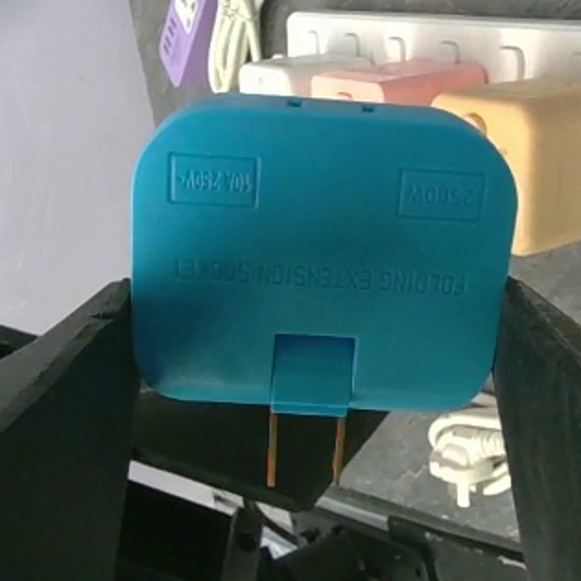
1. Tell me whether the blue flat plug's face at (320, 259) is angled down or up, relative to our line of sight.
Down
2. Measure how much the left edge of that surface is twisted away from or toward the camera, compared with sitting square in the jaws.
Toward the camera by 1 degree
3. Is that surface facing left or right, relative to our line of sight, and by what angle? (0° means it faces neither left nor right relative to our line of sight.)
0 degrees
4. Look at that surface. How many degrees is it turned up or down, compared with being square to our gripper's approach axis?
Up by 34 degrees
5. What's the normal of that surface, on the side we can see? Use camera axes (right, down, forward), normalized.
(-0.03, 0.38, -0.92)
